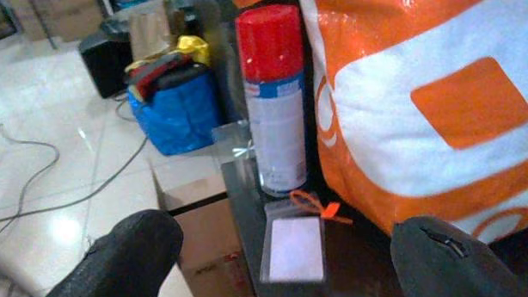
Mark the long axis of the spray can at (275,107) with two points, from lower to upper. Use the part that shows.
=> (284,195) and (264,6)
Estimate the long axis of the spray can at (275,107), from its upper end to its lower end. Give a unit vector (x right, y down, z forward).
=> (0.12, 0.84, 0.53)
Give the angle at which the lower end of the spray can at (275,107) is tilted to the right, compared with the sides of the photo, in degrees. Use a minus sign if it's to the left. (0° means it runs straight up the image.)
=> 6
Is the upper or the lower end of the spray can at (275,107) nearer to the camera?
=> The upper end.
